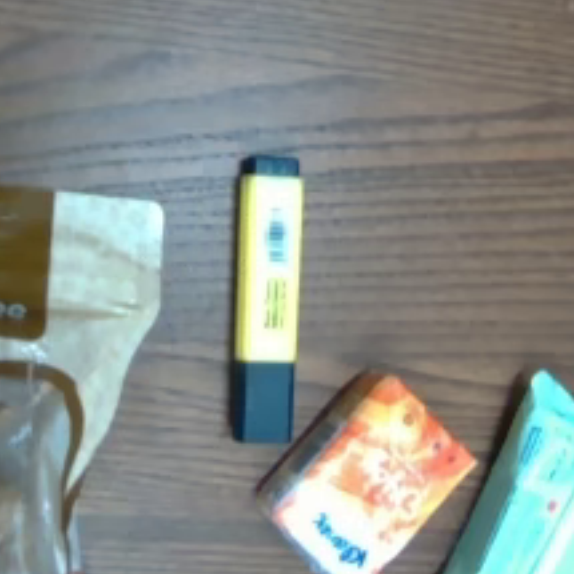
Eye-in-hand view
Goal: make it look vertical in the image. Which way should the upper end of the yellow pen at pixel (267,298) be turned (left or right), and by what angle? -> turn it left by 2 deg
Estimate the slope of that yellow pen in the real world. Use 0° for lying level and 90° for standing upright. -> 1 deg
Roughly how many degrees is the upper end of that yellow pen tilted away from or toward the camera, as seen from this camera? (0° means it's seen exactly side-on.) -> toward by 2 deg
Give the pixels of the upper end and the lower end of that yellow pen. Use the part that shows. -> (273,156) and (261,442)
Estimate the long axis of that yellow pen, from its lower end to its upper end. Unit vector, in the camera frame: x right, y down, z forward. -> (0.04, -1.00, -0.01)
